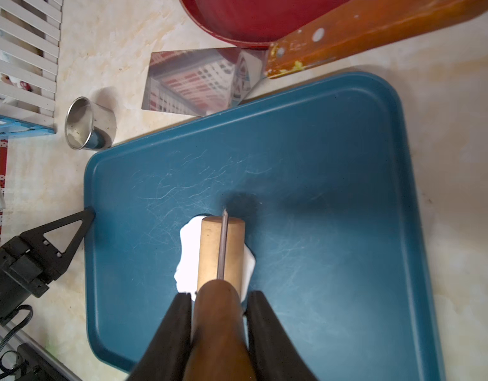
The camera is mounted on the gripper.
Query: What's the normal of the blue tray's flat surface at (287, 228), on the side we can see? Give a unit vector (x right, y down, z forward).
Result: [-0.34, -0.01, -0.94]
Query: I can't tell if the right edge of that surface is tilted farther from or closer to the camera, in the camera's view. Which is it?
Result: closer
